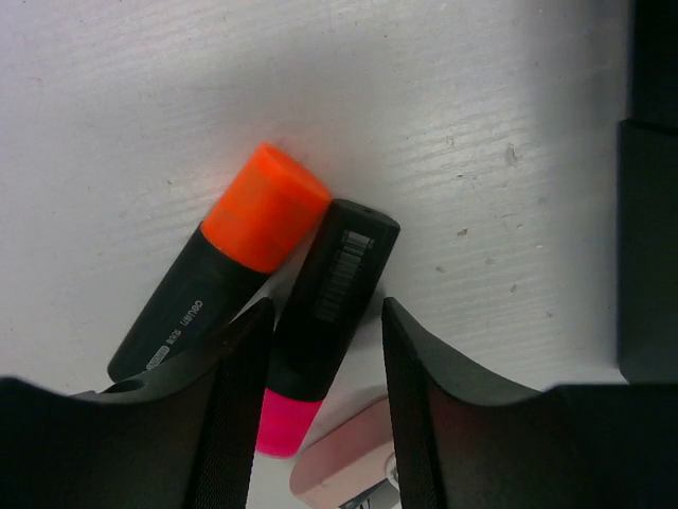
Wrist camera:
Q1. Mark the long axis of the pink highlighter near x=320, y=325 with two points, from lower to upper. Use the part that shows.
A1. x=270, y=456 and x=365, y=207

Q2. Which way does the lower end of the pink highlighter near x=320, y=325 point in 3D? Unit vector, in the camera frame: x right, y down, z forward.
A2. (-0.34, 0.90, 0.26)

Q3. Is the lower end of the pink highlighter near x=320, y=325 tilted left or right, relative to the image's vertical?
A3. Left.

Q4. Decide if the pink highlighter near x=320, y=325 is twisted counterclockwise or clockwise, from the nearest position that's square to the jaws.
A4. Clockwise.

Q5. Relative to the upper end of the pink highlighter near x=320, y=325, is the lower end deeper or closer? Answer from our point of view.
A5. Deeper.

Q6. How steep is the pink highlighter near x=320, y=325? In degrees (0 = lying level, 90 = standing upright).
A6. 8 deg.

